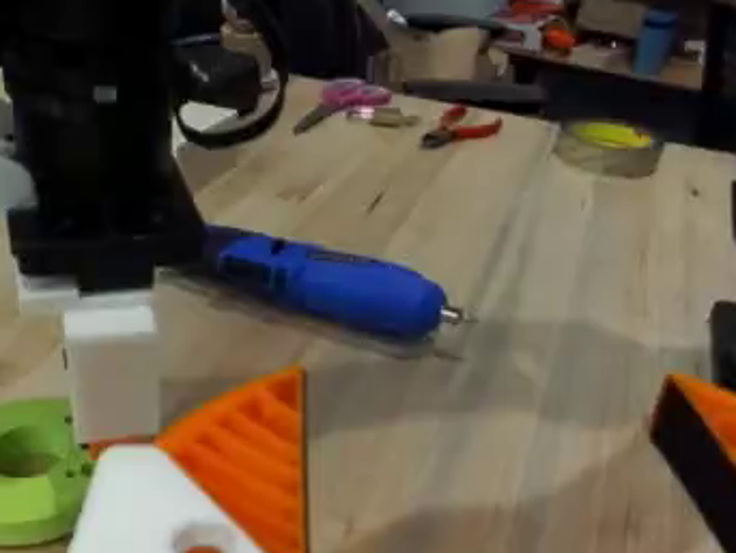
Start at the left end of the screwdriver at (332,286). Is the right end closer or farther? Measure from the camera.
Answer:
closer
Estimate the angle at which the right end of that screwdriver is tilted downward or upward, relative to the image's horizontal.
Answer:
down by 16°
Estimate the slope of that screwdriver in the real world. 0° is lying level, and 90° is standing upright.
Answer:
0°
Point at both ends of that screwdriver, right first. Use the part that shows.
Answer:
(464,324) and (201,248)
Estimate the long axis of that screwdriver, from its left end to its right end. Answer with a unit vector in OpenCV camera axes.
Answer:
x=0.92, y=0.26, z=-0.28
